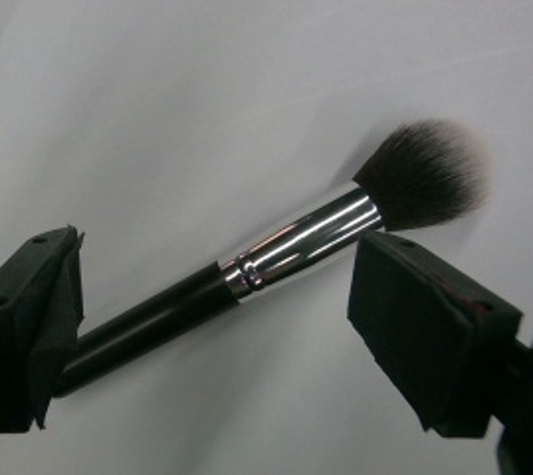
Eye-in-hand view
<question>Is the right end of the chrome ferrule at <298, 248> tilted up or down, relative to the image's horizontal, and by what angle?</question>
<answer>30 degrees up</answer>
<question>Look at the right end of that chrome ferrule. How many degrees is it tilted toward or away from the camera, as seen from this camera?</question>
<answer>5 degrees away from the camera</answer>
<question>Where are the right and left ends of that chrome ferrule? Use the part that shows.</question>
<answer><374, 204> and <228, 288></answer>
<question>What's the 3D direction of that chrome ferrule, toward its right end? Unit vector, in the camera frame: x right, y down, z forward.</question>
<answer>(0.86, -0.51, 0.04)</answer>
